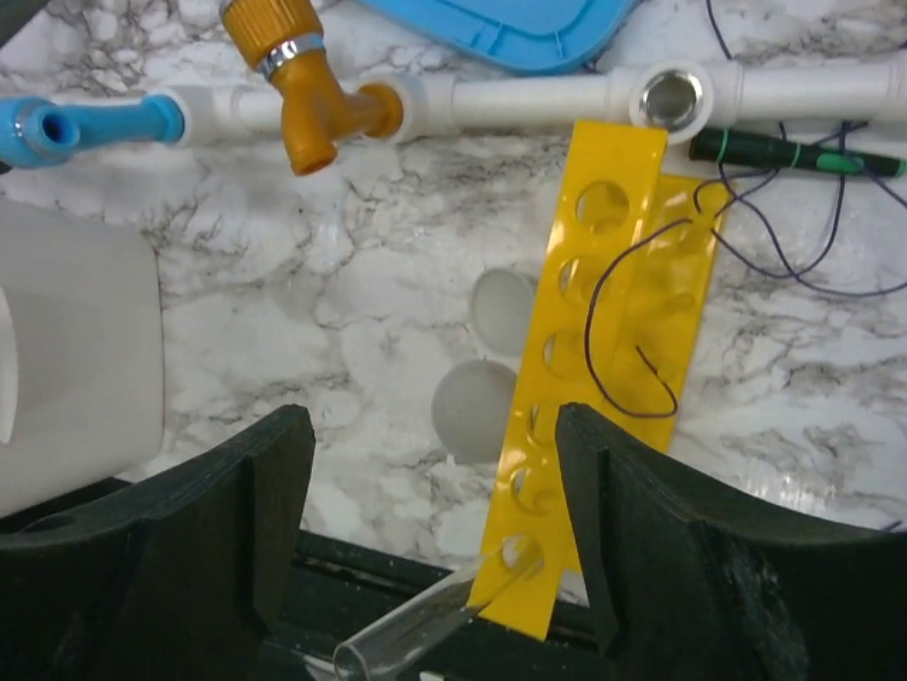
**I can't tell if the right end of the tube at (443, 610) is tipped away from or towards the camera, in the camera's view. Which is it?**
away from the camera

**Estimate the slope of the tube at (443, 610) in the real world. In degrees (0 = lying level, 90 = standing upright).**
75°

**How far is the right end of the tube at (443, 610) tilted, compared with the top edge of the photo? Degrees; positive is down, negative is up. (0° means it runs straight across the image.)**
-34

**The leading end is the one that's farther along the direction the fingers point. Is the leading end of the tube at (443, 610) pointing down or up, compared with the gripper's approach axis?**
down

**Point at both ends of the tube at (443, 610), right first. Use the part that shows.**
(538, 546) and (338, 680)

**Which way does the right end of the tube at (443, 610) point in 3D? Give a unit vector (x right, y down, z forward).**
[0.54, 0.03, 0.84]

